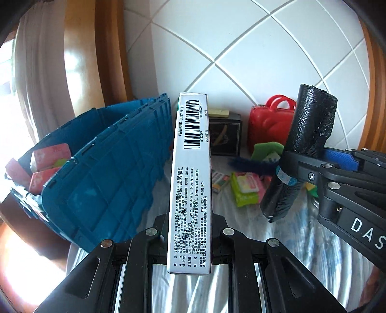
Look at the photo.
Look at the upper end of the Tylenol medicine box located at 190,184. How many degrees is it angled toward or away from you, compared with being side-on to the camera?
25° away from me

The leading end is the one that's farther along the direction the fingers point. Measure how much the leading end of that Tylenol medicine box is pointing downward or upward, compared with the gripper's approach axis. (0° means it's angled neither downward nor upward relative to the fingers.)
51° upward

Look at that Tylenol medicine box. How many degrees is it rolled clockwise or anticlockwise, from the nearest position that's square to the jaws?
1° clockwise

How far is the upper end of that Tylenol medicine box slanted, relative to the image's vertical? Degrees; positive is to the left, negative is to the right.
-1

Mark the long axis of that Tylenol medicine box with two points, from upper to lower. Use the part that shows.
191,93 and 189,274

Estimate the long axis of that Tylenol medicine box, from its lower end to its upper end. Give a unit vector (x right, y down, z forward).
(0.01, -0.89, 0.45)

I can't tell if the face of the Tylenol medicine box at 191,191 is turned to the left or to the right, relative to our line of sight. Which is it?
To the left

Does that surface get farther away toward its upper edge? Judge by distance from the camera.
Yep

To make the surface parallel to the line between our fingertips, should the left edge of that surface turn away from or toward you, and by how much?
Turn it 10° toward me

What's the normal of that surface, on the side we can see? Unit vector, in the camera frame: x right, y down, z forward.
(-0.14, -0.45, -0.88)

